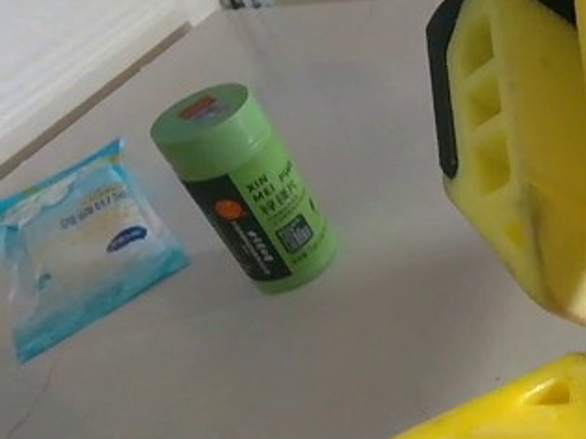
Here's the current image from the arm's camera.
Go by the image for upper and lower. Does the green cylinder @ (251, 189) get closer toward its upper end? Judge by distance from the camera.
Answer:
Yes
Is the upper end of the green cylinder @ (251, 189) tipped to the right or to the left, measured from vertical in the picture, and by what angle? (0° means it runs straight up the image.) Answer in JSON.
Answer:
{"direction": "left", "degrees": 30}
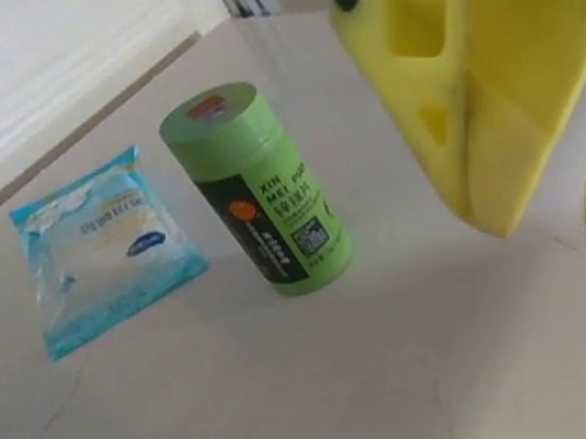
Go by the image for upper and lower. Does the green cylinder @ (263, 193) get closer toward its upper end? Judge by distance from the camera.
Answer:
Yes
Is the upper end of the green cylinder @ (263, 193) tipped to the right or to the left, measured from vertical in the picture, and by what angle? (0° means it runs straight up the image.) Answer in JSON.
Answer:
{"direction": "left", "degrees": 32}
